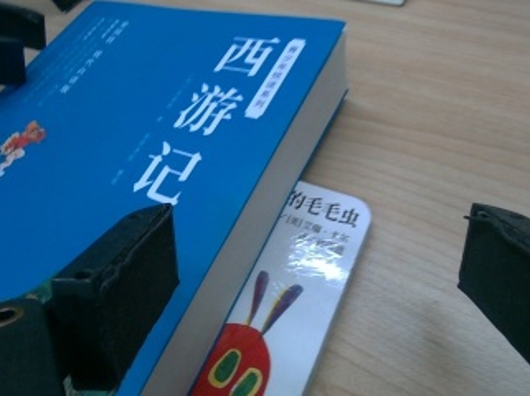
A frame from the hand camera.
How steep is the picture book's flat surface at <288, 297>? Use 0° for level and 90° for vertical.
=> 3 deg
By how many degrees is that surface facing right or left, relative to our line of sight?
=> 10 deg left
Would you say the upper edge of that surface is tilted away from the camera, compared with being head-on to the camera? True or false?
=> true
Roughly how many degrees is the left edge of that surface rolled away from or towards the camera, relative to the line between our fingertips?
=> 11 deg away from the camera
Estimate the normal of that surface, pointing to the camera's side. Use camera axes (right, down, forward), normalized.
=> [-0.23, -0.48, -0.85]
